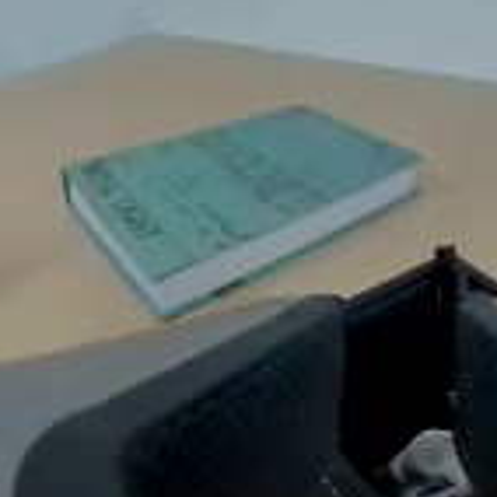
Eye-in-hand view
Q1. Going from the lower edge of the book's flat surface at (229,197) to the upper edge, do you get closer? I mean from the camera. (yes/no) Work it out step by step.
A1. Normal (right, down, forward): (-0.03, -0.80, -0.59)
Result: no

